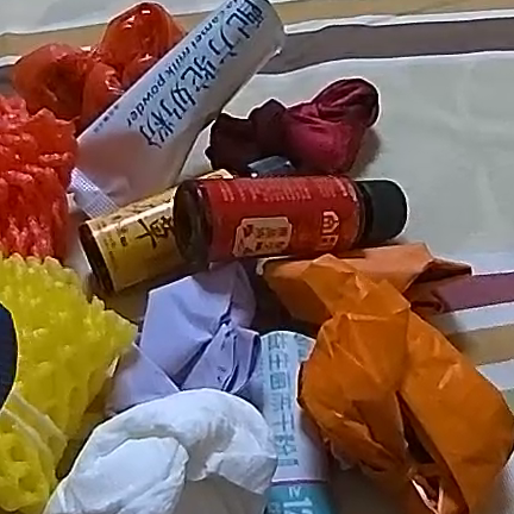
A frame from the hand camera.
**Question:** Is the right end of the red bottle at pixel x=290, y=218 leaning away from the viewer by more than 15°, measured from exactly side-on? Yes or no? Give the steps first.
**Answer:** Ends: right x=407, y=208; left x=173, y=226
Axis, left to right (right, down, forward): x=0.88, y=-0.09, z=0.47
Result: yes

